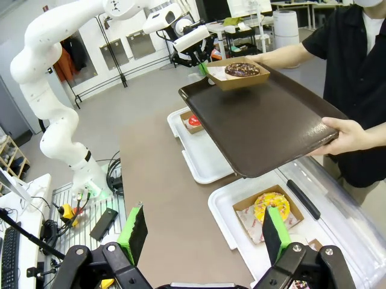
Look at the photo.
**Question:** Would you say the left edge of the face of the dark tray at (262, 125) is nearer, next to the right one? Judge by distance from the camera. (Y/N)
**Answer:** N

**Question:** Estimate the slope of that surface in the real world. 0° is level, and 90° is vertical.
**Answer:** 3°

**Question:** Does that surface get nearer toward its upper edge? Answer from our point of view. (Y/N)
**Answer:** N

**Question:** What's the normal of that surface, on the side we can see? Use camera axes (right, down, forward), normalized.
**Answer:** [-0.31, -0.69, -0.65]

